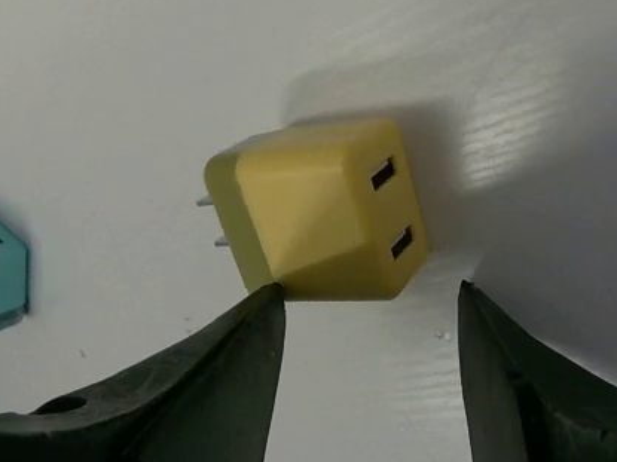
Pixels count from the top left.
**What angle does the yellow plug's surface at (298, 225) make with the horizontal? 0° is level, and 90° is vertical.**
8 deg

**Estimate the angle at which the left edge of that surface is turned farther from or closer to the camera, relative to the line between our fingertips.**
farther by 23 deg

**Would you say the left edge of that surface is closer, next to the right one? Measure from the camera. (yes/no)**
no

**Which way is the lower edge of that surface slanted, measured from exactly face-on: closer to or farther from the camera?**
farther

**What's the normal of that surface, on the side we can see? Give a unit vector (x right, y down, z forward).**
x=-0.52, y=0.38, z=-0.76

